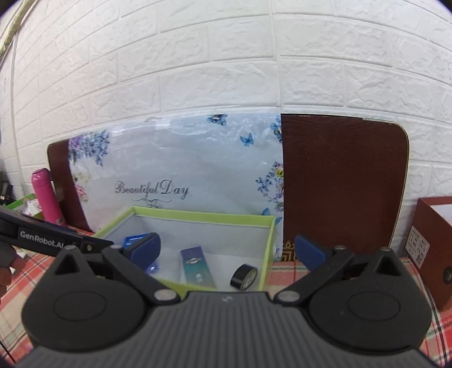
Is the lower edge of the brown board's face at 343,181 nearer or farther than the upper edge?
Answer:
farther
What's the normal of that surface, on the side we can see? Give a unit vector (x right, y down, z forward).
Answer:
x=-0.26, y=0.31, z=-0.92
